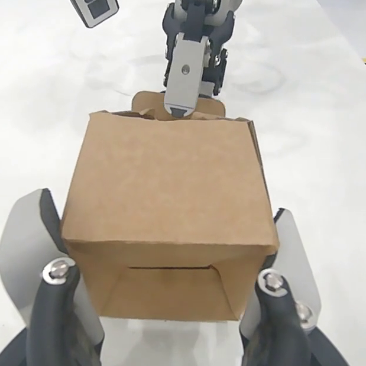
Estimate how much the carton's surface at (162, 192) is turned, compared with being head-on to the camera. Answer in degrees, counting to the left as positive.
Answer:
-1
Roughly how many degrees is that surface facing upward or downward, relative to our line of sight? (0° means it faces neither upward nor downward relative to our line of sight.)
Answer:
42 degrees upward
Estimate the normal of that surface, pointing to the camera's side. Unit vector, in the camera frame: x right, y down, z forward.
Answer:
x=0.07, y=-0.69, z=-0.72
